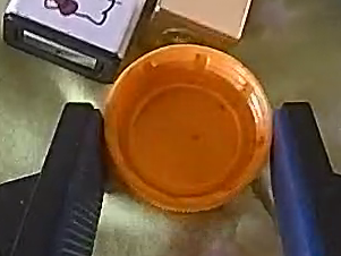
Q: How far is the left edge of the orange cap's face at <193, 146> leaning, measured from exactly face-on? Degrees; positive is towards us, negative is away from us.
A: 4
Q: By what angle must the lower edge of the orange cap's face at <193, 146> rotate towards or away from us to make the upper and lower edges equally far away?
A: Turn it away from us by 1°.
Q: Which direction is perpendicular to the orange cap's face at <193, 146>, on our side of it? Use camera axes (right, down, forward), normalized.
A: (0.04, -0.04, -1.00)
